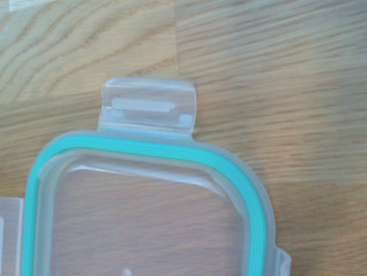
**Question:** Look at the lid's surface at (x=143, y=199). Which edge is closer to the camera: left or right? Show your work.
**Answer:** Normal (right, down, forward): x=-0.35, y=0.02, z=-0.93
Result: Right.

